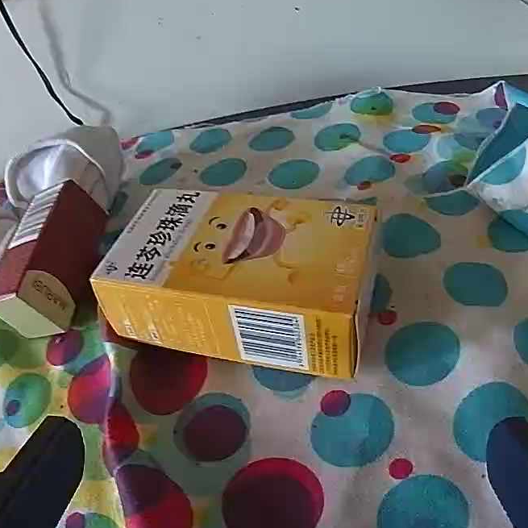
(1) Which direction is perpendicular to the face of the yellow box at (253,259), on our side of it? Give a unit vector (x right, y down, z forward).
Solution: (-0.11, -0.72, -0.69)
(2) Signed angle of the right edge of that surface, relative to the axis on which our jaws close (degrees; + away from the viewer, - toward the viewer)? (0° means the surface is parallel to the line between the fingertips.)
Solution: -5
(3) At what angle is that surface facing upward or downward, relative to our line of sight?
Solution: 47° upward
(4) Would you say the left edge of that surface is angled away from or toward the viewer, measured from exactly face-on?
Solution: away from the viewer
